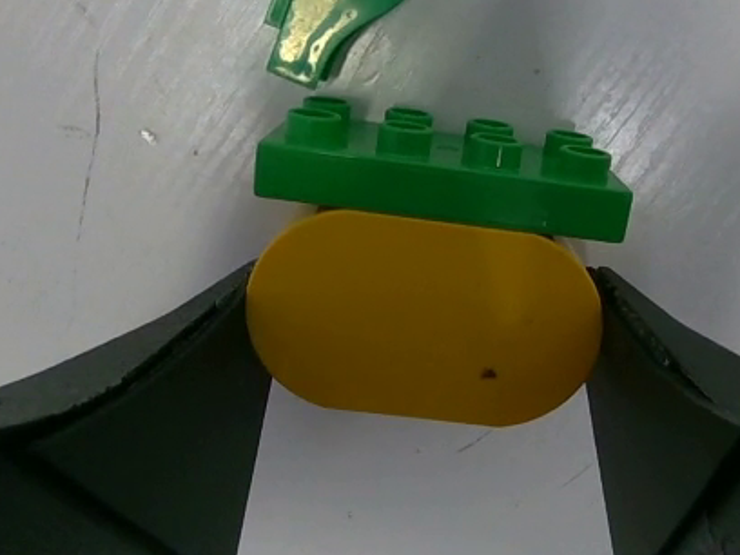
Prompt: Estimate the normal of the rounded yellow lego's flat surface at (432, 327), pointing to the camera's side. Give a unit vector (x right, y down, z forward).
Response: x=-0.11, y=0.32, z=-0.94

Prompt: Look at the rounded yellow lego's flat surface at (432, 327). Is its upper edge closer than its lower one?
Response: yes

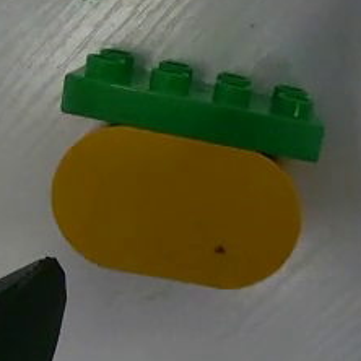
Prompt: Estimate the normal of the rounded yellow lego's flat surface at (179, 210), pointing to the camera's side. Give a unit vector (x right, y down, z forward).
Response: x=-0.11, y=0.30, z=-0.95

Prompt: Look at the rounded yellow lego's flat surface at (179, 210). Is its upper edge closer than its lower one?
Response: yes

